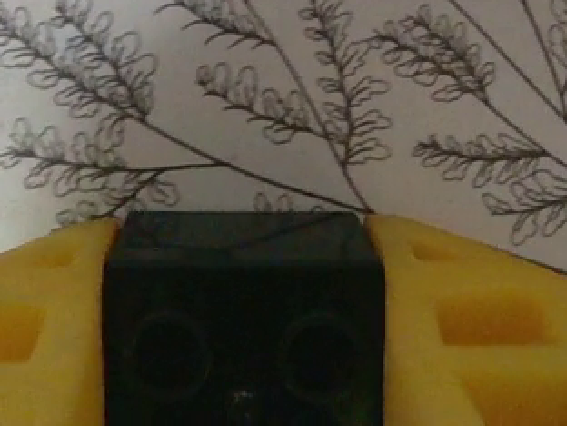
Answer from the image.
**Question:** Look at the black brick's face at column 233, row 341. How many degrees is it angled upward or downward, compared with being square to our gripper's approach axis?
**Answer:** up by 32 degrees

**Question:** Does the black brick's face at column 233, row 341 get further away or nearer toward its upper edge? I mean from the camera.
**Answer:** nearer

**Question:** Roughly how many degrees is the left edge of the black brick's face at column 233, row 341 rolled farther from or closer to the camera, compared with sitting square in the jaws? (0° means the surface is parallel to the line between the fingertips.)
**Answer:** farther by 2 degrees

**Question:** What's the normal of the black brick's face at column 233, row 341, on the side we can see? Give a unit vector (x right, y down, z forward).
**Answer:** (0.04, 0.19, -0.98)

